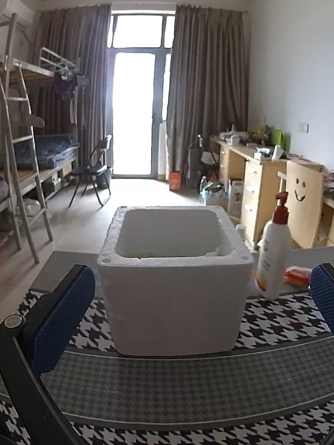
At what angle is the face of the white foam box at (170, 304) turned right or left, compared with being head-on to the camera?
4 degrees right

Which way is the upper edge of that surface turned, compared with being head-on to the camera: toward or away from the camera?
Toward

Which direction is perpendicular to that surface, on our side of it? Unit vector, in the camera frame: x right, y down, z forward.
x=0.03, y=0.43, z=-0.90

